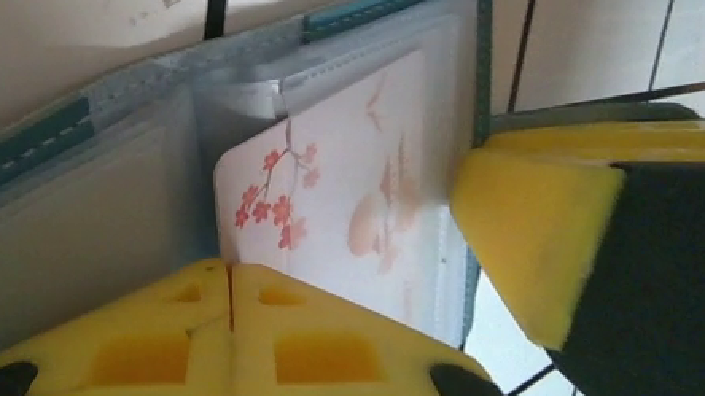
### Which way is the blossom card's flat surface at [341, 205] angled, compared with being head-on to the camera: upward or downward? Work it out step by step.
Normal (right, down, forward): (0.81, 0.27, -0.52)
Result: down

